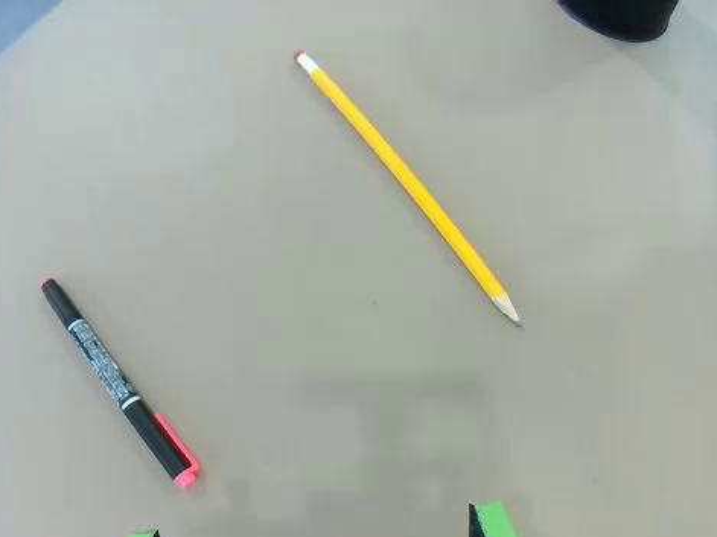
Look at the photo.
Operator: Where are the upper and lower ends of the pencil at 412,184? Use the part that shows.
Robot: 297,52 and 518,324
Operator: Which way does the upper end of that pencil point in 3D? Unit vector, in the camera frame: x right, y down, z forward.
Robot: [-0.56, -0.78, 0.27]
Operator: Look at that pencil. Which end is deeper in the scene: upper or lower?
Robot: The upper end.
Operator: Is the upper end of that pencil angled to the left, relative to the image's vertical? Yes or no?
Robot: Yes.
